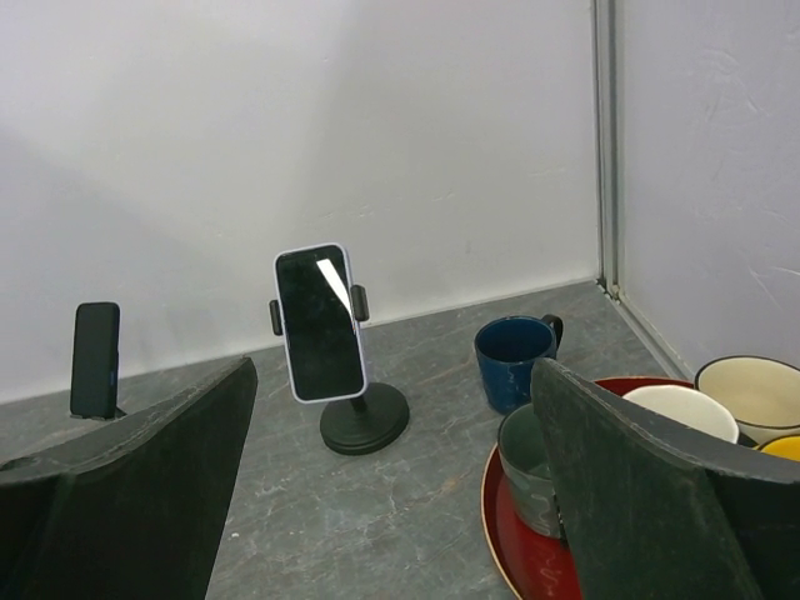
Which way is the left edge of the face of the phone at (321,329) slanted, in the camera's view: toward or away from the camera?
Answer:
away
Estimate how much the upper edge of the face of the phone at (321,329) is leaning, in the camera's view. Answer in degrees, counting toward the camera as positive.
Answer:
5
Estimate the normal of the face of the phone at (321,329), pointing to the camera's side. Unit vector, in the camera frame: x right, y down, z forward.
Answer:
[-0.12, 0.03, -0.99]
